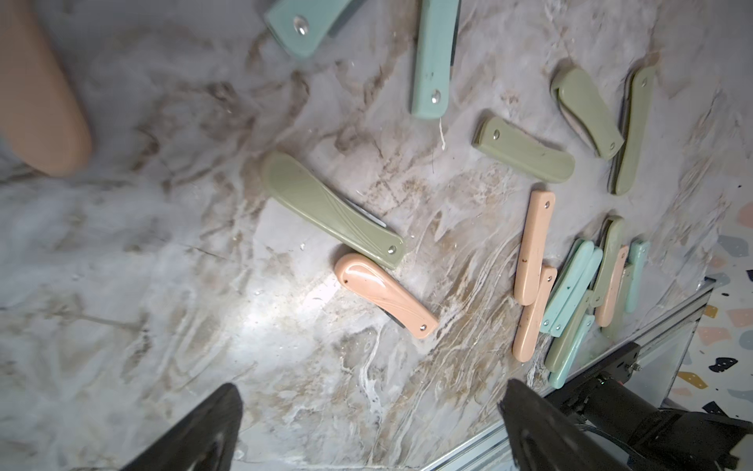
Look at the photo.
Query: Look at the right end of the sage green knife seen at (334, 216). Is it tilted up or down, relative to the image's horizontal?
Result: down
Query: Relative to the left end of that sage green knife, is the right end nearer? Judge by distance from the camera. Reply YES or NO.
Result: NO
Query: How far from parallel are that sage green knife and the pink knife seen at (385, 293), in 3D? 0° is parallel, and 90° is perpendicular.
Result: 6 degrees
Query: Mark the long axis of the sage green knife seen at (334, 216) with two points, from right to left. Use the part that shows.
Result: (400, 261) and (261, 165)
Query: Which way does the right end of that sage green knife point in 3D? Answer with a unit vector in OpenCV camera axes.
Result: x=0.71, y=0.48, z=0.52
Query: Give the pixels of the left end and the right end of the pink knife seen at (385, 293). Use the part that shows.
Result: (339, 257) and (435, 331)
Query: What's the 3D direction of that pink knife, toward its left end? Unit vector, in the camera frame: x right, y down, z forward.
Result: x=-0.66, y=-0.56, z=-0.50
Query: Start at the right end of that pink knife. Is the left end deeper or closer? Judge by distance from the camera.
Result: closer
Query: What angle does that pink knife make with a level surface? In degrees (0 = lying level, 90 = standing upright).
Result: 1 degree
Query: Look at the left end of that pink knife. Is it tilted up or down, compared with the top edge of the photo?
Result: up
